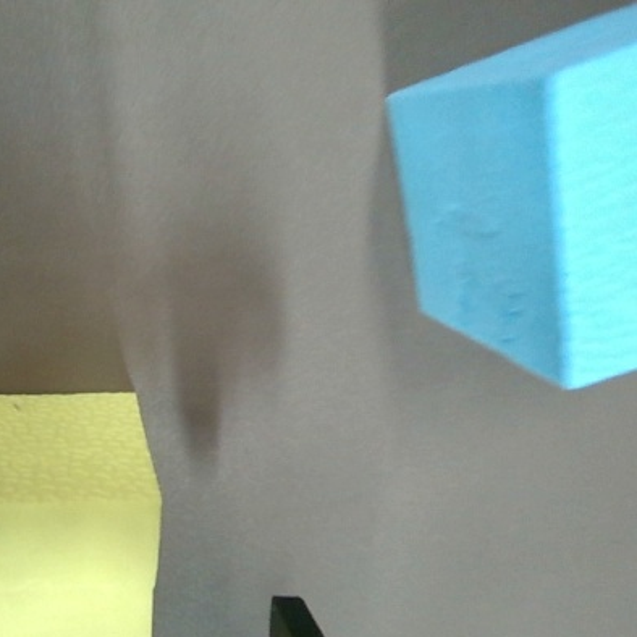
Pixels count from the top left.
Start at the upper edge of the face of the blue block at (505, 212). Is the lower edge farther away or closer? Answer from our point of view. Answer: Farther away
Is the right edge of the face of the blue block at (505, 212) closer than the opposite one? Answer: Yes
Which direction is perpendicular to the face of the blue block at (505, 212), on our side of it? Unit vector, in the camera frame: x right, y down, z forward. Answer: [-0.92, 0.29, -0.26]
